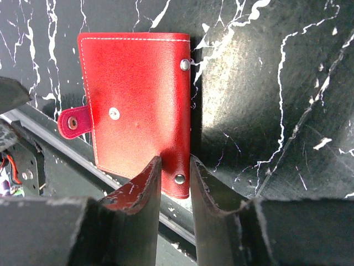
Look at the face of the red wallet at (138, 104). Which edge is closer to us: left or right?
Right.
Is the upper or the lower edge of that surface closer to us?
Upper.
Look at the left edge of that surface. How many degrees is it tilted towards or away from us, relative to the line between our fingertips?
24 deg away.
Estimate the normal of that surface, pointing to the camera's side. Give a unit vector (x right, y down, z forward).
(-0.42, 0.32, -0.85)
